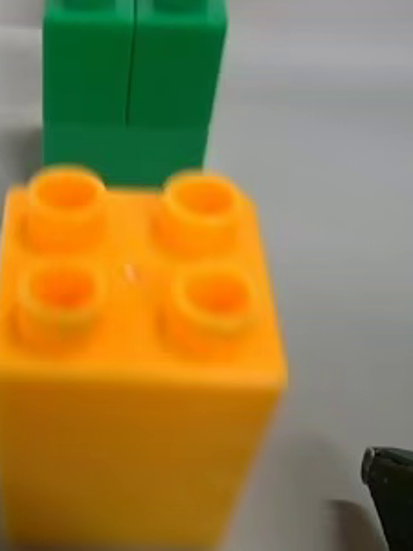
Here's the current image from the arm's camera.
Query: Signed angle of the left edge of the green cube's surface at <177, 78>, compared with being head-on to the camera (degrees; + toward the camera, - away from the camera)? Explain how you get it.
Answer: Normal (right, down, forward): [0.14, 0.62, -0.78]
Result: 7
